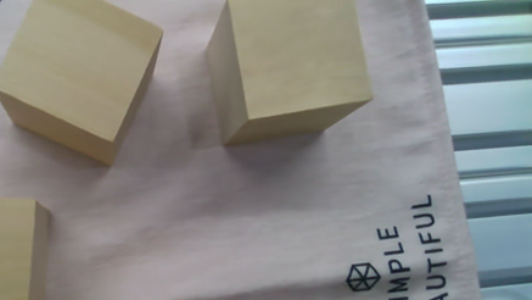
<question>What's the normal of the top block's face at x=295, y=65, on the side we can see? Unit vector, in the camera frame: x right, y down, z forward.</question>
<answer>(0.27, -0.19, -0.94)</answer>
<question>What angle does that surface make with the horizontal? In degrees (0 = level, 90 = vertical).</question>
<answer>1°.</answer>
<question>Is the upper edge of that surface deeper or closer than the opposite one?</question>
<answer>Deeper.</answer>
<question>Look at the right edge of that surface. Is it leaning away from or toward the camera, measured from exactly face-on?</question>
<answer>Away.</answer>
